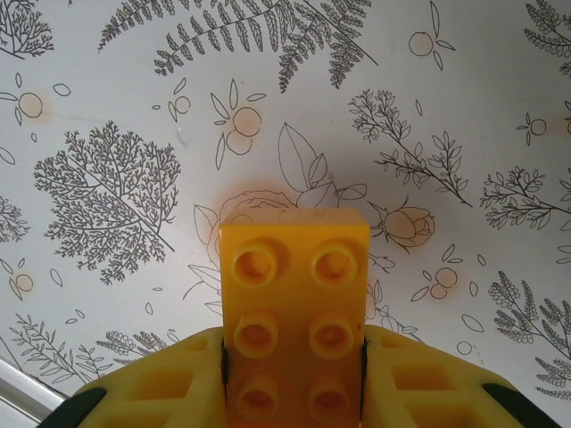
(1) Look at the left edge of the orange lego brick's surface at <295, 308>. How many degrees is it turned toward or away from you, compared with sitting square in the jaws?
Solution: 0 degrees.
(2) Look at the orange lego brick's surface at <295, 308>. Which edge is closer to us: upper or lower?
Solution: The upper edge.
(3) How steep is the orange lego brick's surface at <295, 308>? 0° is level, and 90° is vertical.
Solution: 2 degrees.
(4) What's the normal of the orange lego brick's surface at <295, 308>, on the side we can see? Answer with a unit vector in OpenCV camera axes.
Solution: x=-0.01, y=0.17, z=-0.98
